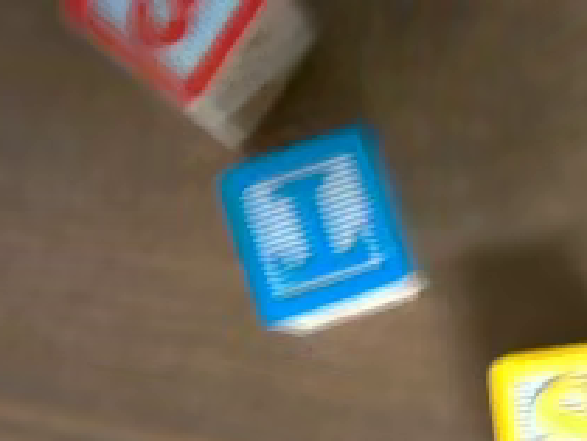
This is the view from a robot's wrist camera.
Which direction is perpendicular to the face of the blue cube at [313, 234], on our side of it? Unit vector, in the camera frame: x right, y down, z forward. (-0.24, -0.13, -0.96)
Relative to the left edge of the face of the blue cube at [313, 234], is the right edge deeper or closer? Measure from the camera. Closer.
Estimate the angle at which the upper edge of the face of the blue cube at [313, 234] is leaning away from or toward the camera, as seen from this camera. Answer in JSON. {"direction": "away", "degrees": 7}
